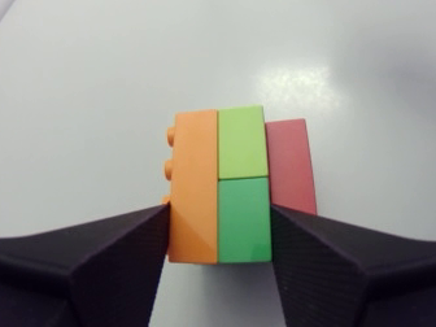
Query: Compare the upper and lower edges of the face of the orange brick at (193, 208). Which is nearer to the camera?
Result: the lower edge
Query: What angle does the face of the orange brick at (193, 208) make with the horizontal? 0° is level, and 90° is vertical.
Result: 7°
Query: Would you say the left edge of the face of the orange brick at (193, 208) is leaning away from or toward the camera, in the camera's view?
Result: away from the camera
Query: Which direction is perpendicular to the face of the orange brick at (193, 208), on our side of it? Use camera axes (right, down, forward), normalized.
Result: (-0.16, -0.36, -0.92)
